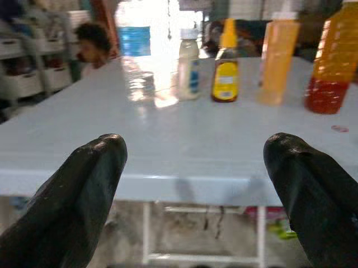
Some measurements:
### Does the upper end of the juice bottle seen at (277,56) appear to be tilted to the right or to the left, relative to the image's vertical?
To the right.

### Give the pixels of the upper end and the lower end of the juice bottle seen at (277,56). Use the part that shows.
(287,0) and (269,105)

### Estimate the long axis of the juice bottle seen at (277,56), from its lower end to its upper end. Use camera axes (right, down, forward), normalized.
(0.02, -0.93, -0.38)

